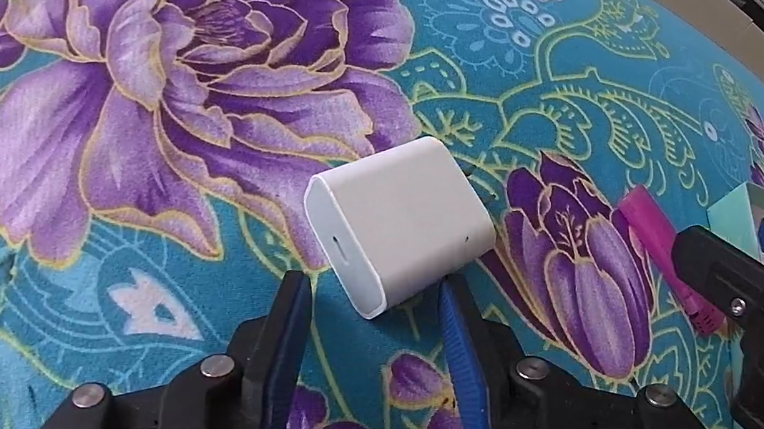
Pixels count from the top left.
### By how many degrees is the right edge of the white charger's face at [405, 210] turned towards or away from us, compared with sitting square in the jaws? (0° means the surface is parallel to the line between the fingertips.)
away by 16°

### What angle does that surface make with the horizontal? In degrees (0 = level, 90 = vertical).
3°

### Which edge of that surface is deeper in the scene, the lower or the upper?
upper

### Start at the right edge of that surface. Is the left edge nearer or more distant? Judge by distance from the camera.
nearer

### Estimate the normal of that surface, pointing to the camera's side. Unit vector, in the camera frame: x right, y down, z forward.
x=0.32, y=-0.37, z=-0.87

